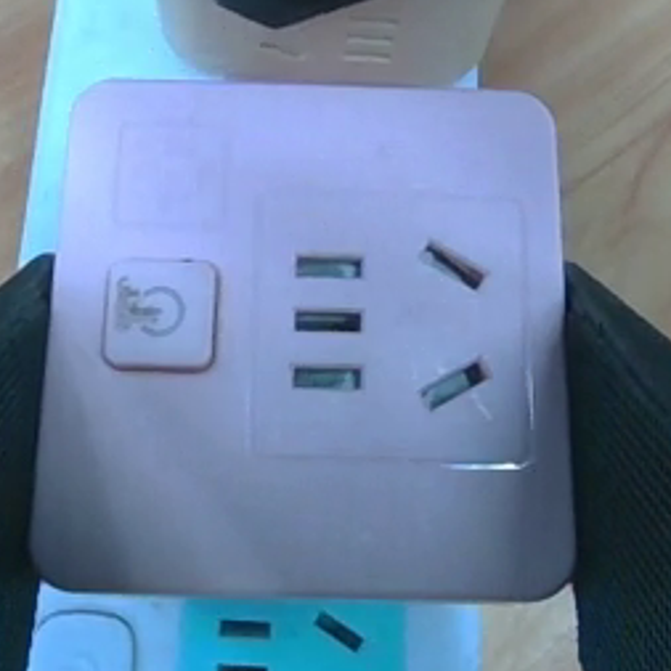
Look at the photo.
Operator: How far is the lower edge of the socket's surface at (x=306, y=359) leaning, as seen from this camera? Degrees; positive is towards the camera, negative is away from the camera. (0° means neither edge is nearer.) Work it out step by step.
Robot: Normal (right, down, forward): x=0.05, y=-0.13, z=-0.99
Result: 7
